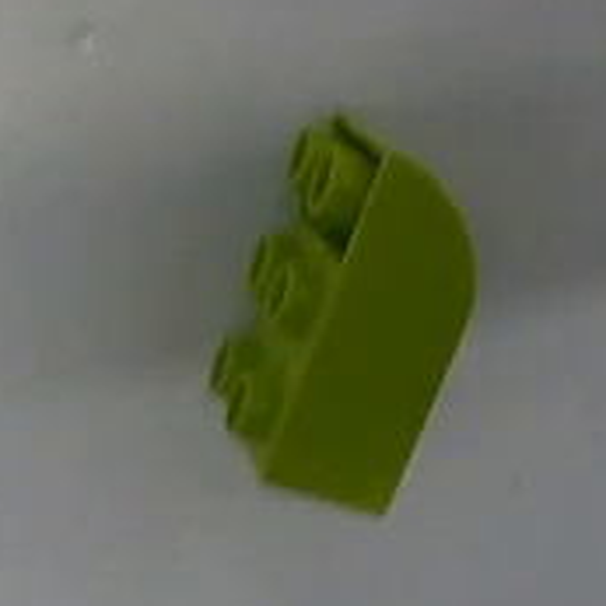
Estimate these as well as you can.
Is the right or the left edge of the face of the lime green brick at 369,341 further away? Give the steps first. Normal (right, down, forward): [0.22, 0.32, -0.92]
Result: Right
